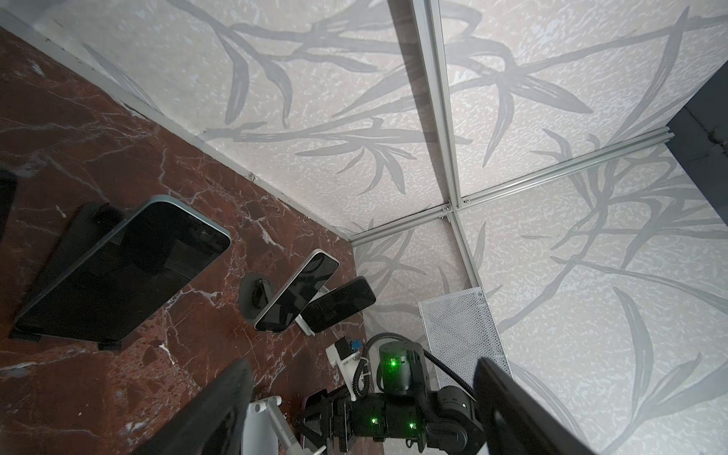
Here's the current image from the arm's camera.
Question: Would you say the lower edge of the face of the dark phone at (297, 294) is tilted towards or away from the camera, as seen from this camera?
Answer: Away from the camera

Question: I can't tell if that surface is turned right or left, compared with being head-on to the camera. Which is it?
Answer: Right

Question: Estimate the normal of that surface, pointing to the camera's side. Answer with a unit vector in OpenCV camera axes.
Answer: x=0.62, y=0.54, z=-0.57

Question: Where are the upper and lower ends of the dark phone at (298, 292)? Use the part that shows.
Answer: (331, 254) and (262, 335)

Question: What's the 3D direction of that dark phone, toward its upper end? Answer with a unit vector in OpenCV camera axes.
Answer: x=0.67, y=-0.74, z=0.03

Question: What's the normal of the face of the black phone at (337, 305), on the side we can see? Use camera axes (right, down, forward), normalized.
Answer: x=0.19, y=0.45, z=-0.87

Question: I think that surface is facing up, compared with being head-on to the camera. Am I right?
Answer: No

